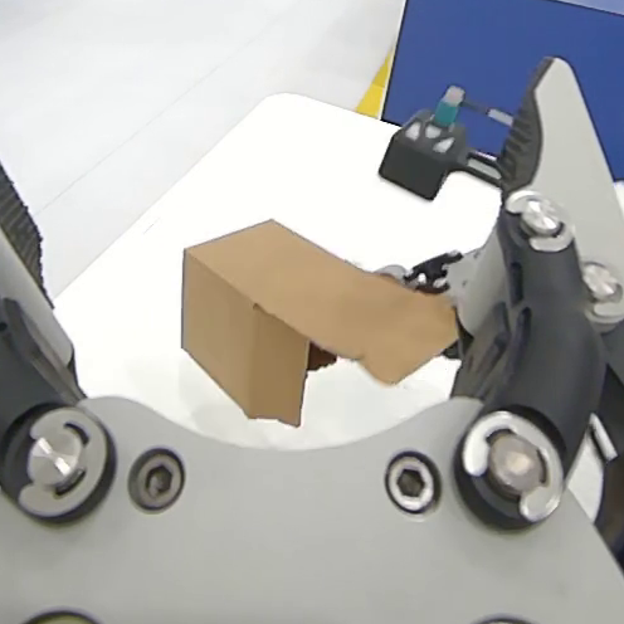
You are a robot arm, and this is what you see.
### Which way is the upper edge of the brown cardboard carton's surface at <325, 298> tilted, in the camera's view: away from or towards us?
Away

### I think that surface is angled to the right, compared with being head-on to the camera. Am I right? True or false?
True

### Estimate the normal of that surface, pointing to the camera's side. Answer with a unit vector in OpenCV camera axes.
[0.13, -0.81, -0.57]

